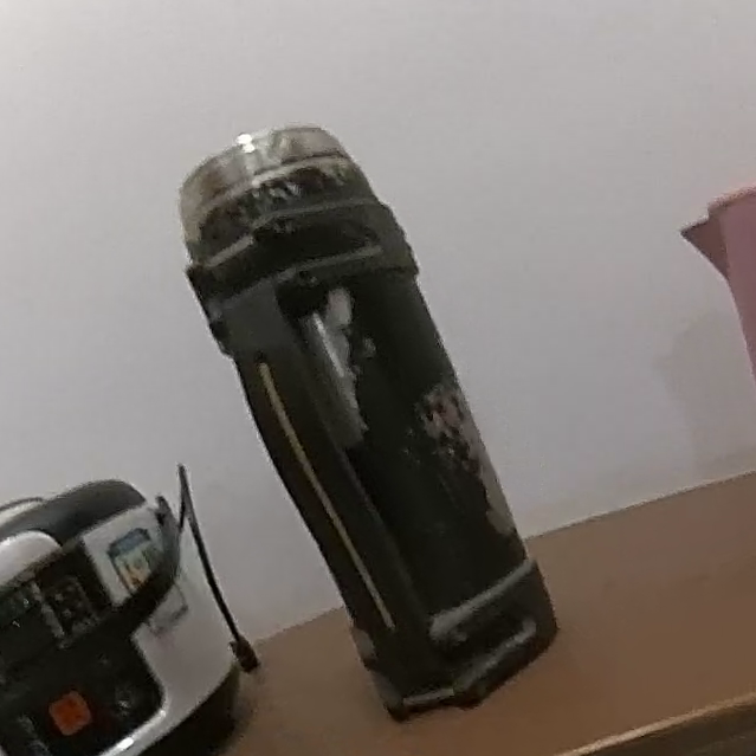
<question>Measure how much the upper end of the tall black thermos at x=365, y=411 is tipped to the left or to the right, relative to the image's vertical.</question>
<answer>24 deg to the left</answer>
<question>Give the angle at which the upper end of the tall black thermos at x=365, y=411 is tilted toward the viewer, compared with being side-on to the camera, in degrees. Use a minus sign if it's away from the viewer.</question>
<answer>-2</answer>
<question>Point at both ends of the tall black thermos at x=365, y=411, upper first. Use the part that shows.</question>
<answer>x=241, y=136 and x=487, y=699</answer>
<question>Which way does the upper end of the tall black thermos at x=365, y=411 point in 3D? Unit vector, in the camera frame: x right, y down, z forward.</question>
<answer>[-0.38, -0.92, 0.07]</answer>
